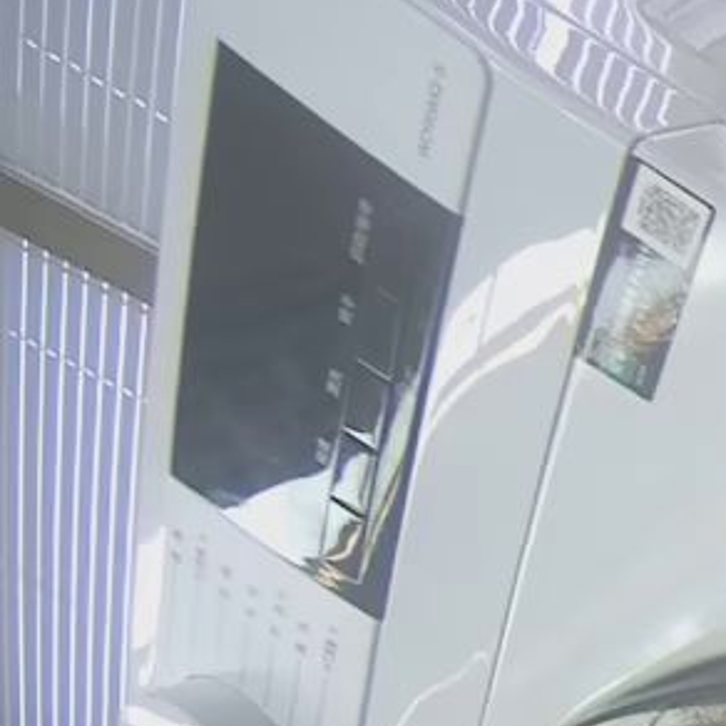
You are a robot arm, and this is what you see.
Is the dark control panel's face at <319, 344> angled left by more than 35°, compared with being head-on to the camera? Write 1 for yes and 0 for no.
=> 1
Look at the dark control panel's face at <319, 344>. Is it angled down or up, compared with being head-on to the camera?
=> Down
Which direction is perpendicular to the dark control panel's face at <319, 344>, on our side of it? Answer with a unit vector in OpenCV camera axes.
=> x=-0.72, y=0.22, z=-0.66
